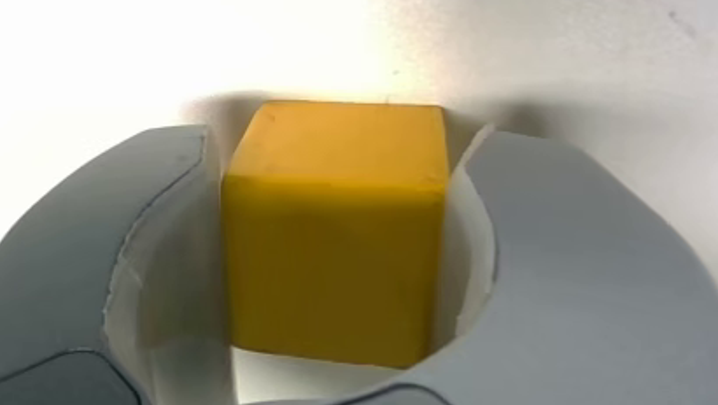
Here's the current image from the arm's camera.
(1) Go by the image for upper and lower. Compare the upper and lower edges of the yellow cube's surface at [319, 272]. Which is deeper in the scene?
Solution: the lower edge
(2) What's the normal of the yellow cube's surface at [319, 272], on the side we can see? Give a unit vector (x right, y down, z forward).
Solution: [-0.06, 0.39, -0.92]
